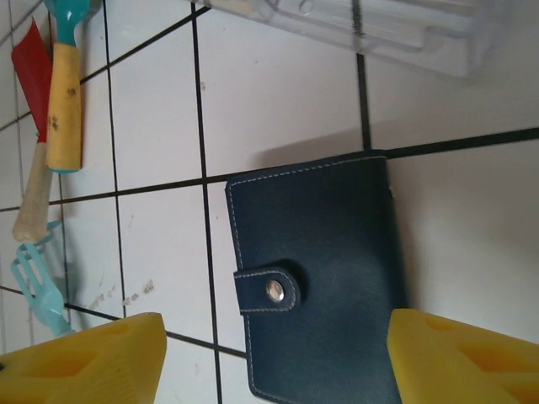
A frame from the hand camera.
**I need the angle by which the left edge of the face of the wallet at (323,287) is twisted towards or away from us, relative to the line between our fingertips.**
away by 32°

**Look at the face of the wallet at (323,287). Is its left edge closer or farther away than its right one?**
farther away

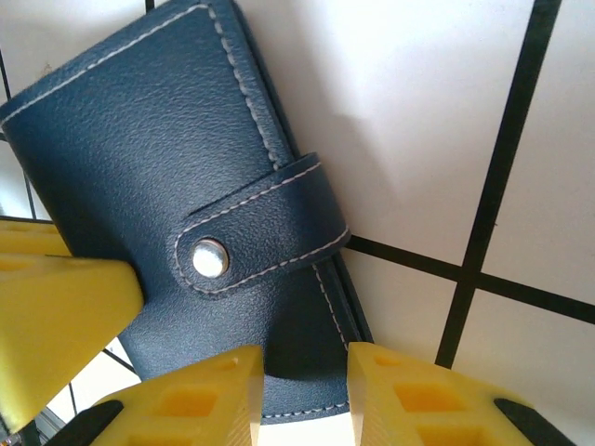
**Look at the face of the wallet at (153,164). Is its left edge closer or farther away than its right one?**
farther away

